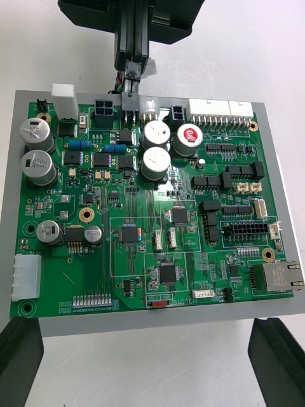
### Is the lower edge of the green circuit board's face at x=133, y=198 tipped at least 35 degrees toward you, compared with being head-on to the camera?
Nope.

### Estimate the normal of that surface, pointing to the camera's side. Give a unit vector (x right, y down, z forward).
(0.16, -0.28, -0.95)

